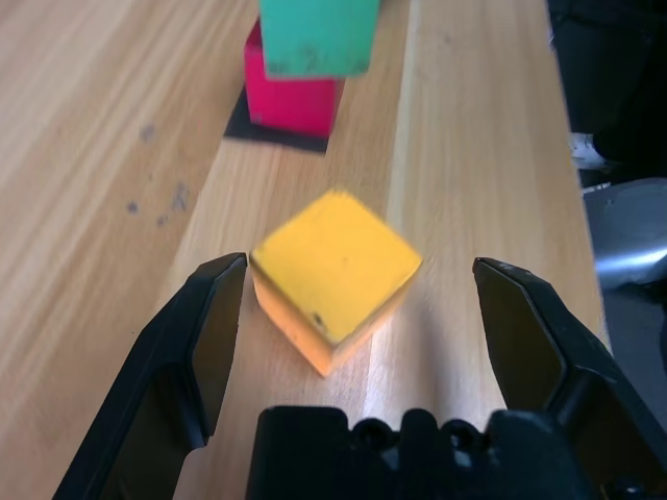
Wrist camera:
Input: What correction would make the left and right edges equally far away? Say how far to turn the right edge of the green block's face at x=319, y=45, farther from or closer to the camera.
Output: Turn it closer to the camera by 5°
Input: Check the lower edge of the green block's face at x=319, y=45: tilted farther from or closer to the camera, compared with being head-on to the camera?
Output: Farther
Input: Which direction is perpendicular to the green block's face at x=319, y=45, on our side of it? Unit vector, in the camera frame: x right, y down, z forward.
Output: [0.09, 0.86, -0.50]
